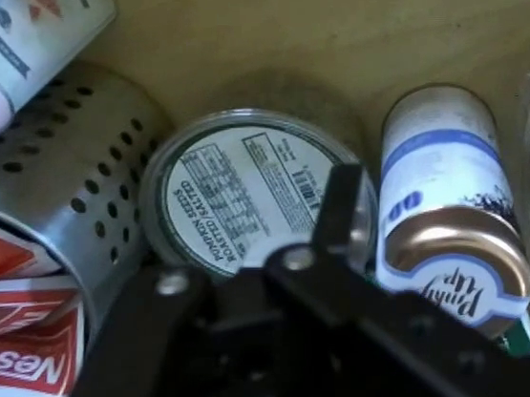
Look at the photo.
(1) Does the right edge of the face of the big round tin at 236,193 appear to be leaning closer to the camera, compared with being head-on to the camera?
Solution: yes
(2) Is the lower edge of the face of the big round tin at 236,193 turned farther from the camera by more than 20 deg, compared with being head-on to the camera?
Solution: yes
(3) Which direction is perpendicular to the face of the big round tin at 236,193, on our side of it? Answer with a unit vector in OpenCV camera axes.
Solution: x=-0.13, y=0.56, z=-0.82
